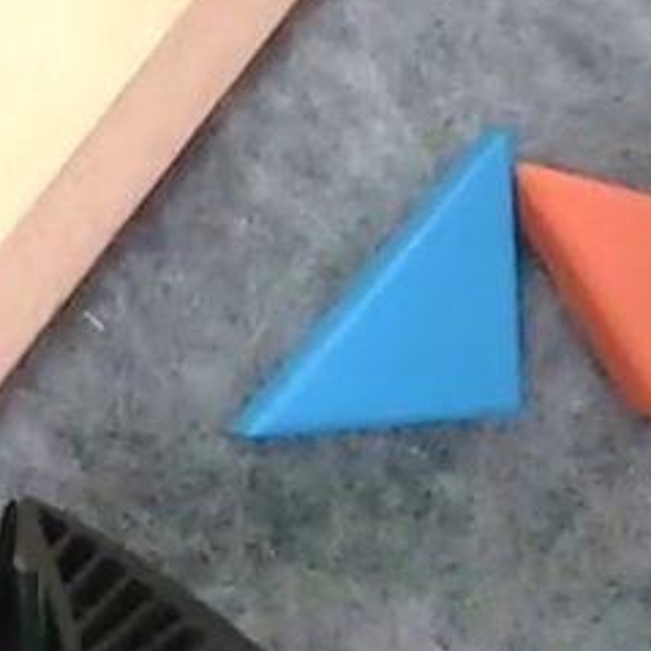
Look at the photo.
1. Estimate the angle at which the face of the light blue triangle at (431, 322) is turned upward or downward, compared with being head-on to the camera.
upward by 4 deg
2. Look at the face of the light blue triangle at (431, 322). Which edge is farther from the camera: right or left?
the right edge
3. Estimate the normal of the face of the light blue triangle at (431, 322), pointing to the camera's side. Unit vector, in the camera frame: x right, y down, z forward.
[0.25, -0.06, -0.97]
